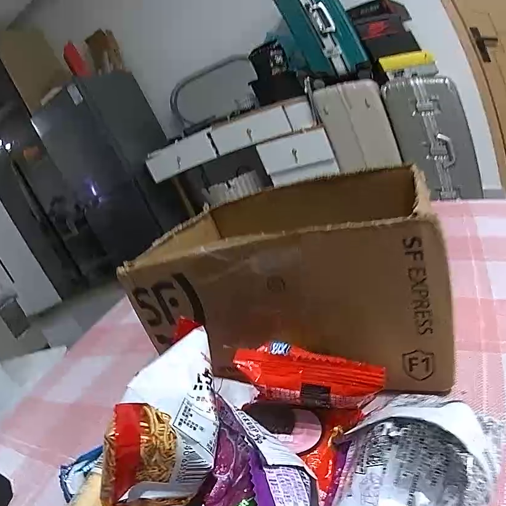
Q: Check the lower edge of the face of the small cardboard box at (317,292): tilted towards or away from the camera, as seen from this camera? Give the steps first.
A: Normal (right, down, forward): [-0.39, 0.35, -0.85]
Result: away
